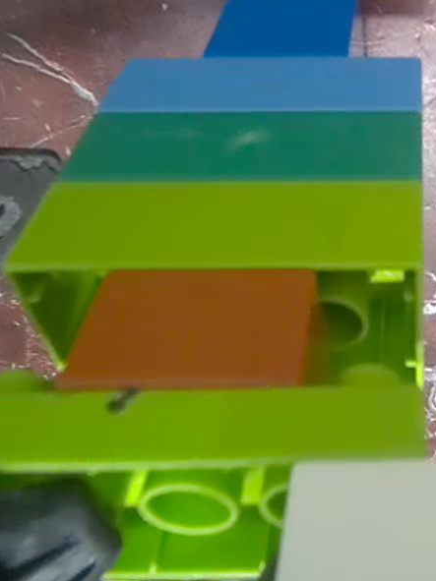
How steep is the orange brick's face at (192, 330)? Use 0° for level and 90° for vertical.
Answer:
80°
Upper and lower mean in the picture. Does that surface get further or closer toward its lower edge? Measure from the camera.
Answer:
closer
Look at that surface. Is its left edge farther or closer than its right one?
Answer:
farther
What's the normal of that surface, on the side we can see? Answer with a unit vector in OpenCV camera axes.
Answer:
(-0.19, -0.63, -0.75)
